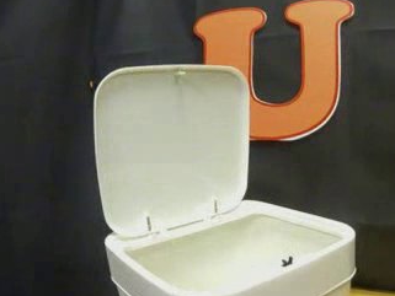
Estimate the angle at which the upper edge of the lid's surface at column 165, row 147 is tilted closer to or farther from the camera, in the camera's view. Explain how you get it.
Normal (right, down, forward): [0.56, 0.11, -0.82]
Result: 7 deg closer to the camera
